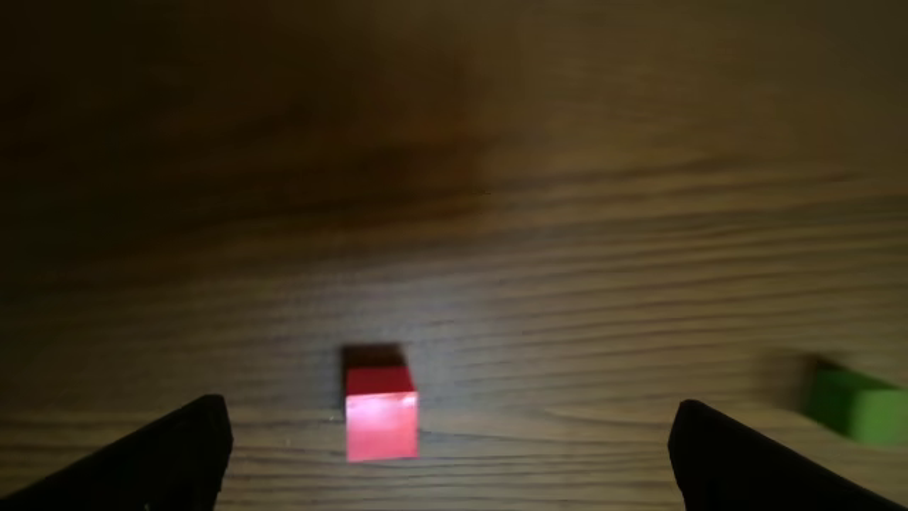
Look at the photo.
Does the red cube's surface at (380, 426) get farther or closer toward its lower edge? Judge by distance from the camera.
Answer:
farther
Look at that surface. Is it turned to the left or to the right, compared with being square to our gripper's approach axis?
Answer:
to the right
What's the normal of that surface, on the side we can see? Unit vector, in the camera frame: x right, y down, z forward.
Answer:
(0.19, 0.08, -0.98)
